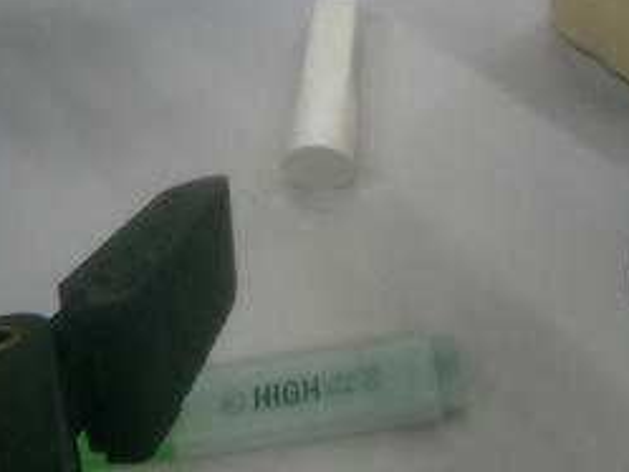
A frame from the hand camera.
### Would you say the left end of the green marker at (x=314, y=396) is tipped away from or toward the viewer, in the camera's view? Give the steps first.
Ends: left (x=154, y=423); right (x=460, y=371)
Axis, right to left (right, down, forward): x=-0.97, y=0.17, z=0.17
Result: away

